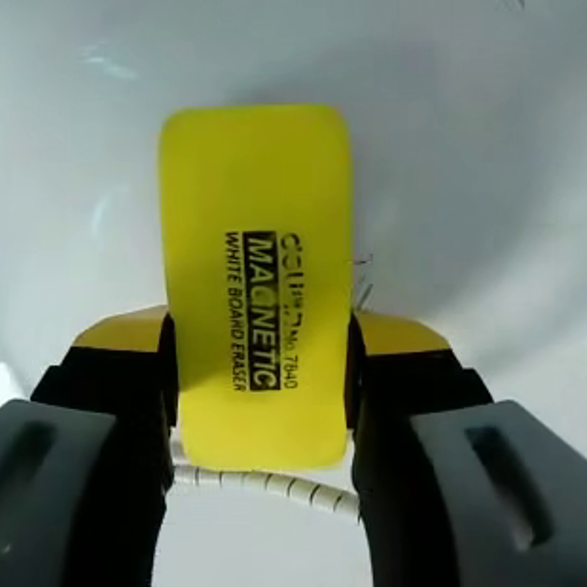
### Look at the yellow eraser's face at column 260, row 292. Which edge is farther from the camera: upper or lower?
lower

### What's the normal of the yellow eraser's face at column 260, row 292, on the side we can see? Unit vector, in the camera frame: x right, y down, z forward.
[0.07, 0.29, -0.95]

